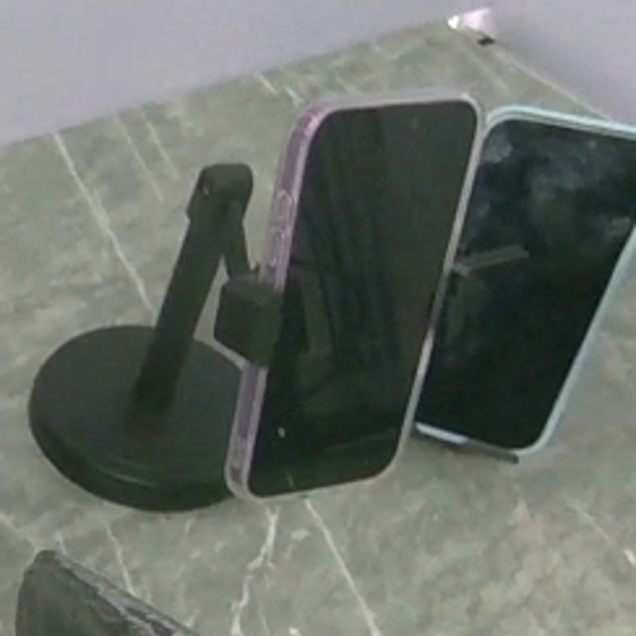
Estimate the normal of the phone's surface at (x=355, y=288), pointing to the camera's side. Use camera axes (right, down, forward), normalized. [0.65, 0.33, -0.69]
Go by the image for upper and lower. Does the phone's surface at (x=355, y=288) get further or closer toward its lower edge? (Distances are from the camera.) Further.
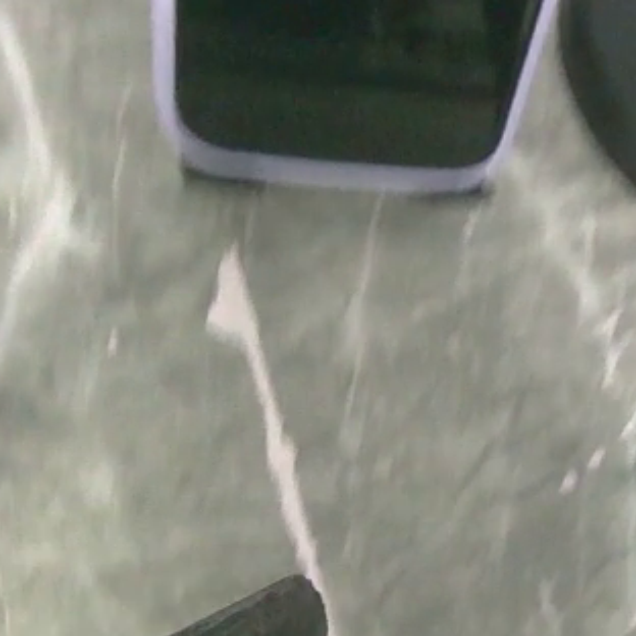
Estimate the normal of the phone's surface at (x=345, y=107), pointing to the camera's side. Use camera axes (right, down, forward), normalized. [0.17, 0.68, -0.71]
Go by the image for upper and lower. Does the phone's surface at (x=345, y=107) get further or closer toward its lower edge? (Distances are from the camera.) Further.
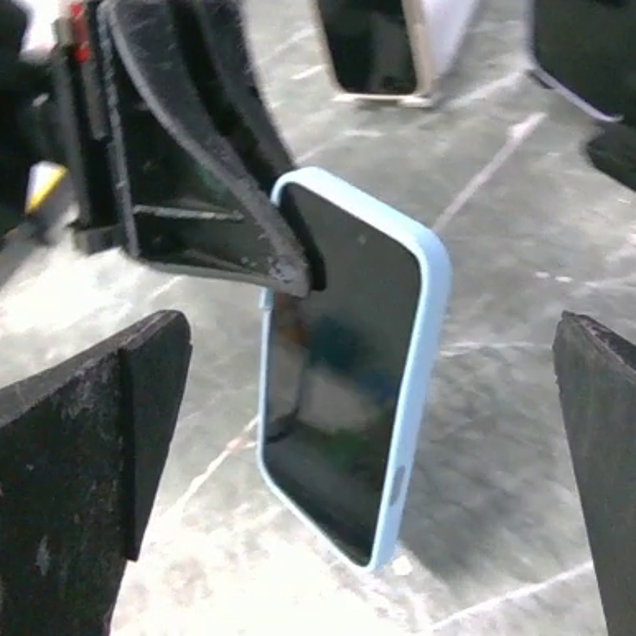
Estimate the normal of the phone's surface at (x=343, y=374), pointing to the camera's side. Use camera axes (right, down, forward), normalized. [-0.75, 0.30, -0.59]
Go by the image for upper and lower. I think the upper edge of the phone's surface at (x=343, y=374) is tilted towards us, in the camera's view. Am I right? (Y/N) Y
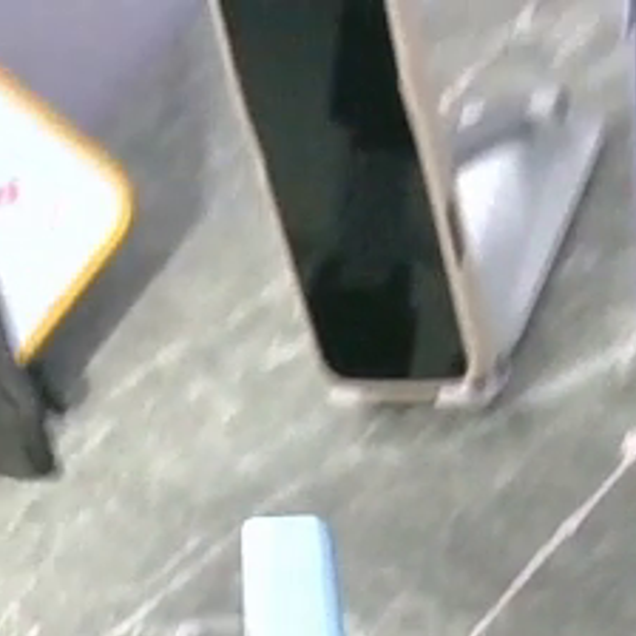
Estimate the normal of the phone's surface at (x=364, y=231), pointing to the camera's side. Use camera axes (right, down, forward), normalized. [-0.63, 0.36, -0.69]
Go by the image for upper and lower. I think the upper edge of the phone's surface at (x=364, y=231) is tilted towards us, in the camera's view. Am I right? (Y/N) Y
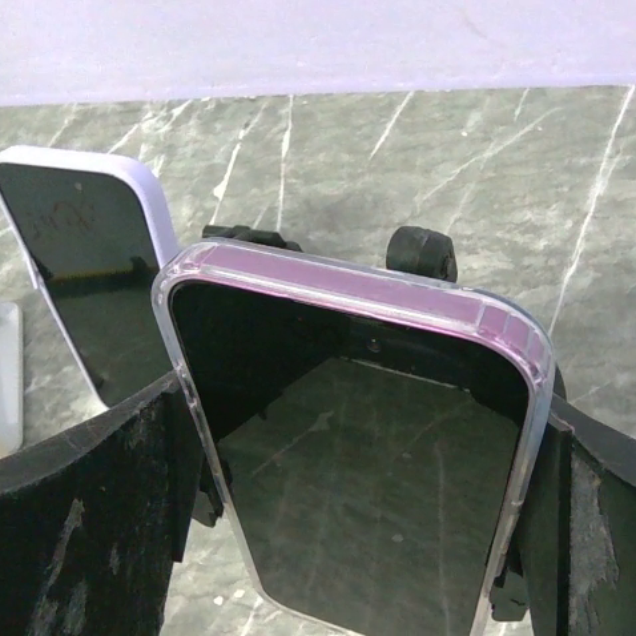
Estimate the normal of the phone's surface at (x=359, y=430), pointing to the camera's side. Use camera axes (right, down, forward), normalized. [-0.35, 0.62, -0.70]
